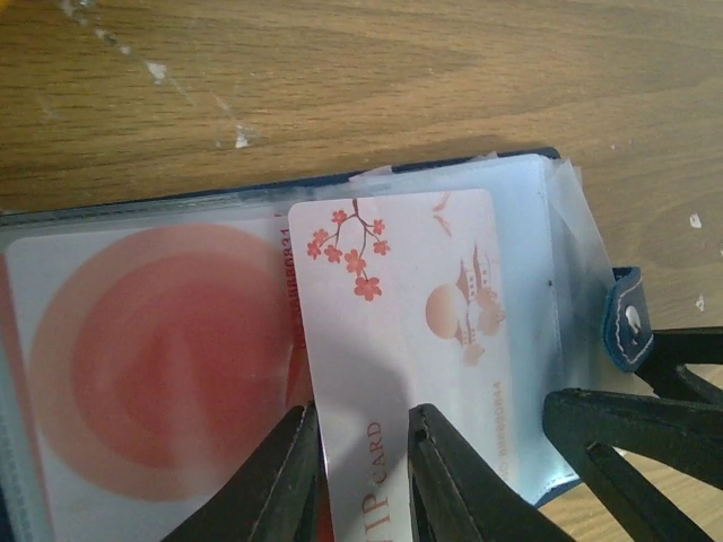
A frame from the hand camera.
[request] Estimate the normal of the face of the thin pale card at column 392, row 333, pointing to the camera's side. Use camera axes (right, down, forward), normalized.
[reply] [0.46, 0.02, -0.89]
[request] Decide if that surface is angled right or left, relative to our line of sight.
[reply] right
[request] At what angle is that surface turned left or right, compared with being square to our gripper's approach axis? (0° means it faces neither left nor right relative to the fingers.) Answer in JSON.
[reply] {"direction": "right", "degrees": 30}
